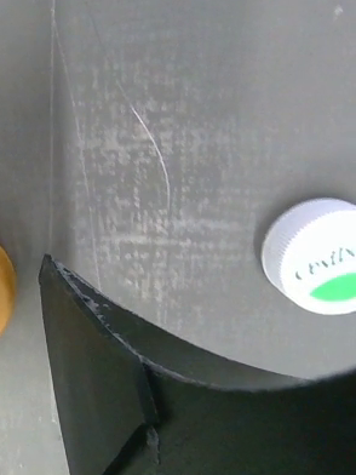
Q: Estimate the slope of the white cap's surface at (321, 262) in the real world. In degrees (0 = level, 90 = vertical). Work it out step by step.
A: Normal (right, down, forward): (0.21, 0.24, -0.95)
Up: (0.30, 0.35, -0.89)
Result: 9°
